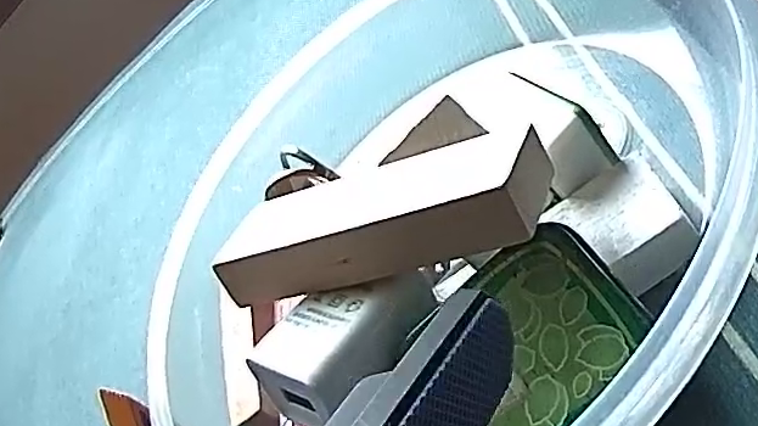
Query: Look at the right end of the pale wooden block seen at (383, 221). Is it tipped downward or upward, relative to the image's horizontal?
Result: up
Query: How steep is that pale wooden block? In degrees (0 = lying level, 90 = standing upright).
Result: 3°
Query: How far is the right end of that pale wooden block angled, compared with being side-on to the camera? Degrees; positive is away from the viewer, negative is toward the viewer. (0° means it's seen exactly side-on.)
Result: -36
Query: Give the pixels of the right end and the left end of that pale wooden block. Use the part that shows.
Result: (555, 175) and (213, 266)
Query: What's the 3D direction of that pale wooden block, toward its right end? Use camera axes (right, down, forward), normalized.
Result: [0.80, -0.22, -0.56]
